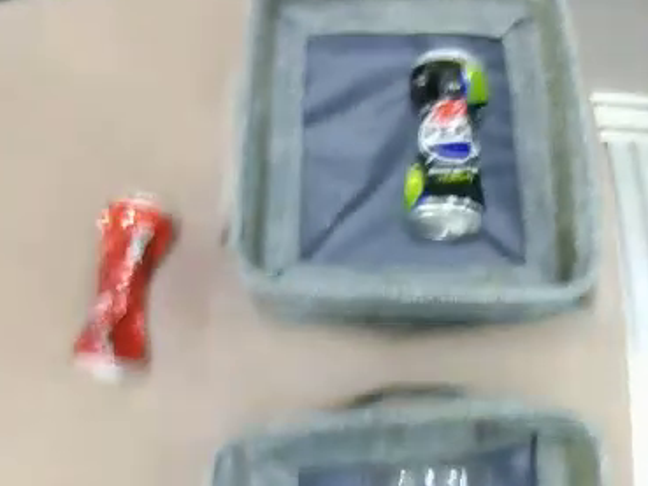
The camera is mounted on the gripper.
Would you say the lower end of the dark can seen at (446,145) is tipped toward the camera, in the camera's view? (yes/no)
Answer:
yes
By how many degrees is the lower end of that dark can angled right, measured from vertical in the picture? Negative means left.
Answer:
-1
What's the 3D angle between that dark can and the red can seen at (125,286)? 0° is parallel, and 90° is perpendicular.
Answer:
3°
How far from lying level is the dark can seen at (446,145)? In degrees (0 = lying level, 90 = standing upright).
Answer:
3°
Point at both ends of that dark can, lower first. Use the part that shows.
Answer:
(444,241) and (447,49)
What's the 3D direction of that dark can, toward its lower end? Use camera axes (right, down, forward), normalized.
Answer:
[-0.09, 0.93, -0.37]
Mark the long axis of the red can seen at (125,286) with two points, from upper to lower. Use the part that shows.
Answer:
(145,194) and (107,378)
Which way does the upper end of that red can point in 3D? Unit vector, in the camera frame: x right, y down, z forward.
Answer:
[0.14, -0.93, 0.34]
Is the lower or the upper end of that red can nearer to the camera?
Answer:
the lower end
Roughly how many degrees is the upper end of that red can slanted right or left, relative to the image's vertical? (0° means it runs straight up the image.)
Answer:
right by 12°
